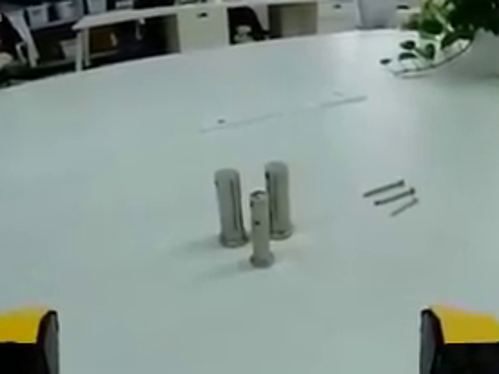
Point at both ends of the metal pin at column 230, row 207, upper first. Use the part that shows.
column 226, row 169 and column 233, row 246
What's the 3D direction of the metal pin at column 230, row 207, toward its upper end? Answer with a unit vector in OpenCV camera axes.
x=-0.06, y=-0.86, z=-0.50
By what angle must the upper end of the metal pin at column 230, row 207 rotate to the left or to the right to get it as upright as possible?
0 deg.
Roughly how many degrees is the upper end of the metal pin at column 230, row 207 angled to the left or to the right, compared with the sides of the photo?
To the left by 6 deg.
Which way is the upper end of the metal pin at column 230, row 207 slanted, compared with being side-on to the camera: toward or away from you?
Toward me.
